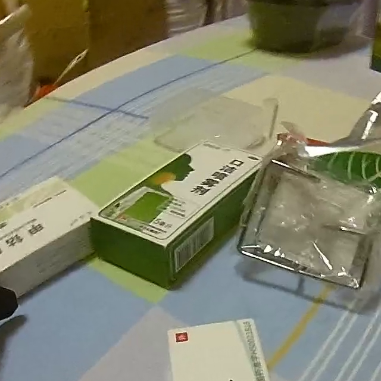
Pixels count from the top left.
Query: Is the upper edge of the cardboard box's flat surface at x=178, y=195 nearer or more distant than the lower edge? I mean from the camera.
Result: More distant
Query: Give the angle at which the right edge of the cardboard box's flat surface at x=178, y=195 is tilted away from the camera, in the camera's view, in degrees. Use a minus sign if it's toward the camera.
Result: -6
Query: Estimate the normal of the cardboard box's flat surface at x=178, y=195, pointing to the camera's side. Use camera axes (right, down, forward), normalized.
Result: x=-0.04, y=-0.84, z=-0.54
